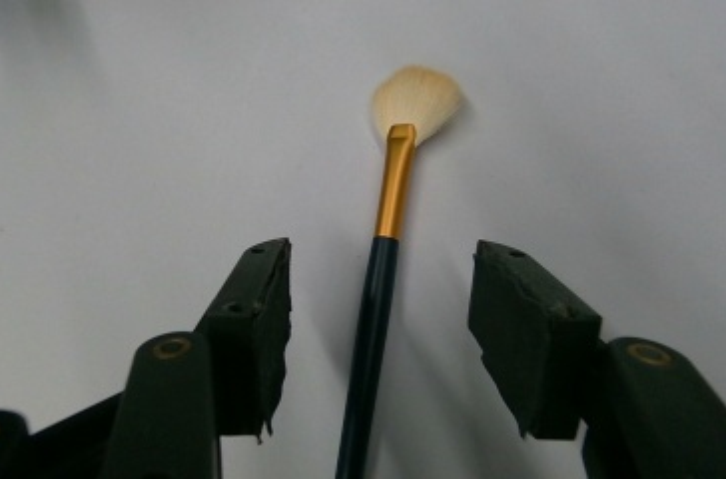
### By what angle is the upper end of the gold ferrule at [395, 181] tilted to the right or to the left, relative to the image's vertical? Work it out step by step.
Ends: upper [404, 123]; lower [386, 237]
Result: 9° to the right.

